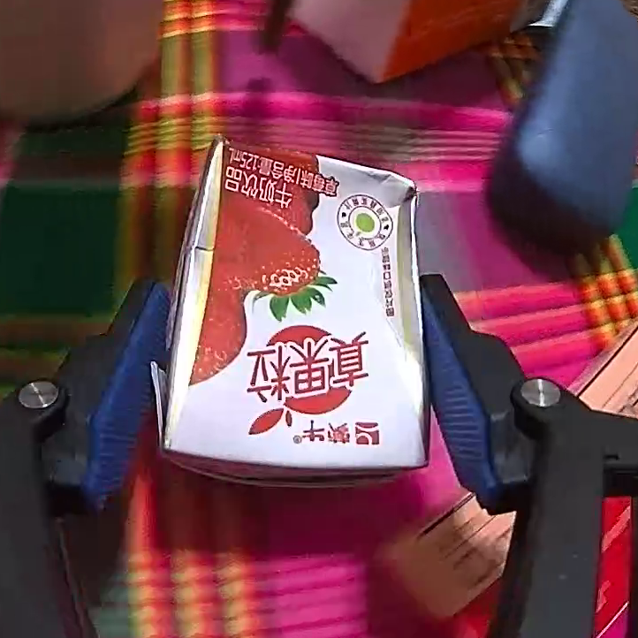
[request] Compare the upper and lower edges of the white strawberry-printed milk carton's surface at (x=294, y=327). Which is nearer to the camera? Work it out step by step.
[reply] Normal (right, down, forward): (0.28, -0.29, -0.91)
Result: The lower edge.
